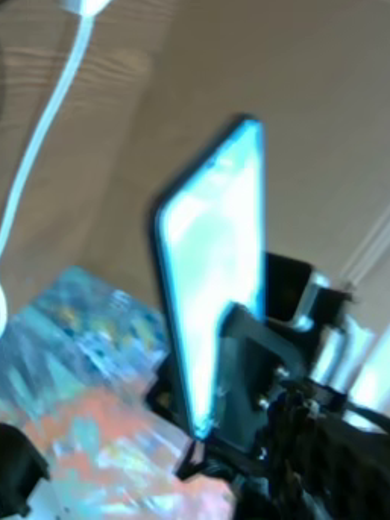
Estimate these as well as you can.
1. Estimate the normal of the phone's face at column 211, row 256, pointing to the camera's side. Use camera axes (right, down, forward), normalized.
x=0.87, y=0.28, z=-0.41
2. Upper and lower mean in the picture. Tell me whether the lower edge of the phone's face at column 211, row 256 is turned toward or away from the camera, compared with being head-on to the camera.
away
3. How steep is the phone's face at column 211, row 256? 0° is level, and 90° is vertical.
26 degrees
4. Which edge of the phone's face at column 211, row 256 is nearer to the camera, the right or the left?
left
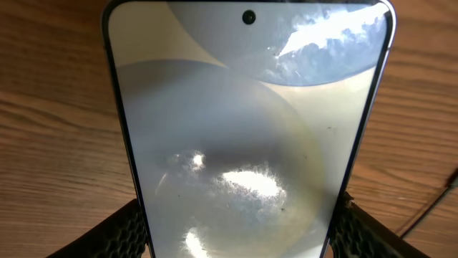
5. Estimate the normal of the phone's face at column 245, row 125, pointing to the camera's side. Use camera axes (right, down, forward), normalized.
x=0.00, y=0.42, z=-0.91
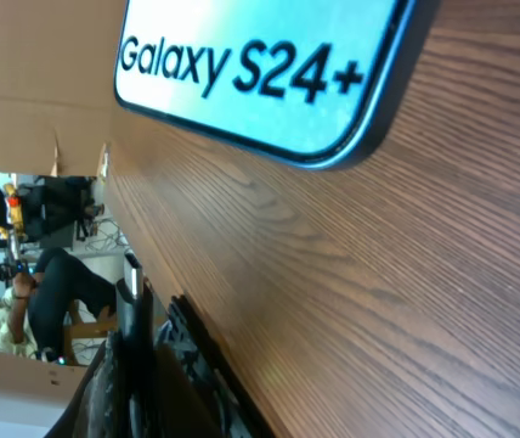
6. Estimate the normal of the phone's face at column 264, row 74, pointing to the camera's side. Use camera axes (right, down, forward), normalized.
x=-0.59, y=-0.04, z=-0.80
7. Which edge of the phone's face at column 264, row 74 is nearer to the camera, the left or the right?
right
